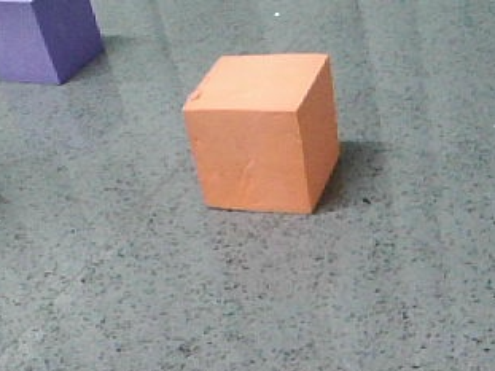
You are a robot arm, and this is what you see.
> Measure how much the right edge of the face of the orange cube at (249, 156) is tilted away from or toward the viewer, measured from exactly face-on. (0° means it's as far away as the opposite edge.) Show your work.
Normal (right, down, forward): [-0.32, 0.55, -0.77]
Result: toward the viewer by 22 degrees
